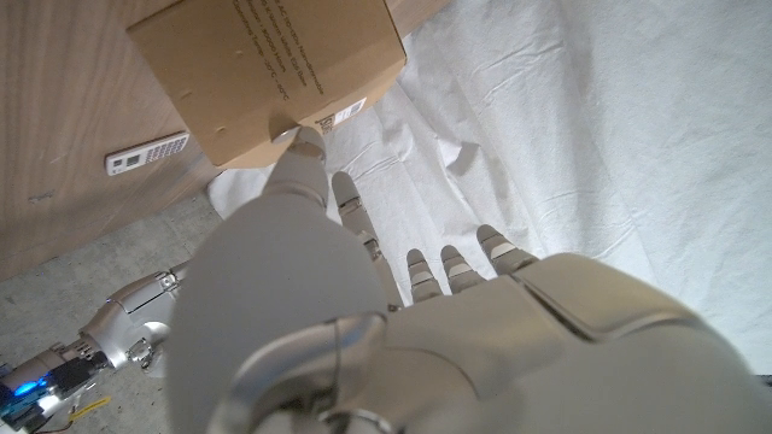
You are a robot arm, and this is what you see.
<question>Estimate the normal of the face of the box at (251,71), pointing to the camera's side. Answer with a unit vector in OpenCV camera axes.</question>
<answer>[0.20, 0.28, -0.94]</answer>
